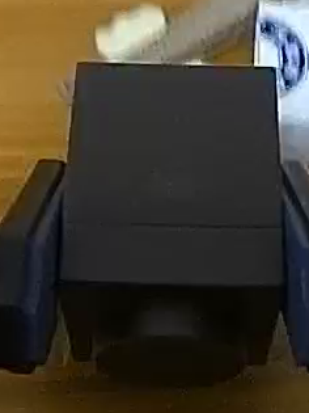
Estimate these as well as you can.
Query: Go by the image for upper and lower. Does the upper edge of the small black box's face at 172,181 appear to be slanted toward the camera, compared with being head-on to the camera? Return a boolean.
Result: false
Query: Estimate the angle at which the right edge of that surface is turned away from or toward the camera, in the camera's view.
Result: 0°
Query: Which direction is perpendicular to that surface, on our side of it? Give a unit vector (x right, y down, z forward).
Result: (-0.01, -0.50, -0.87)
